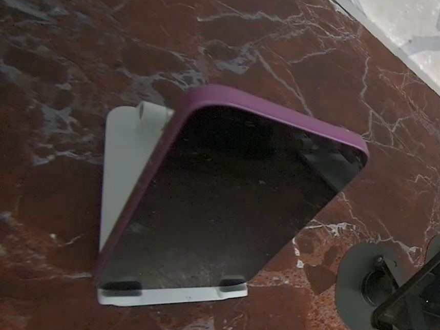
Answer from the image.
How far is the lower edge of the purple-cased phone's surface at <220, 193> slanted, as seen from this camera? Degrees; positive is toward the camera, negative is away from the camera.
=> -57
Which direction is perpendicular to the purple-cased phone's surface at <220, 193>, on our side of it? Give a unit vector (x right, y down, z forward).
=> x=0.05, y=0.81, z=-0.59
